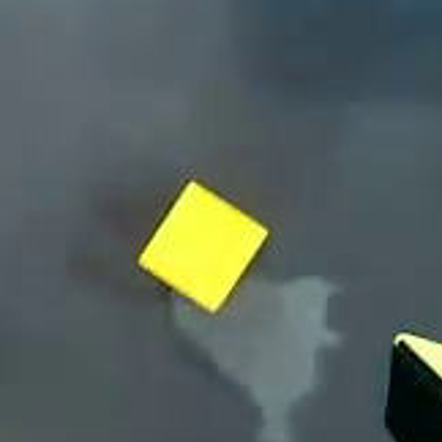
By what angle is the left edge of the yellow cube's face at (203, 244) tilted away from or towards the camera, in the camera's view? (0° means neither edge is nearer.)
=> Away by 4 deg.
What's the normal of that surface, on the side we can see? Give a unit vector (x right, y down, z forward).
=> [-0.04, -0.05, -1.00]
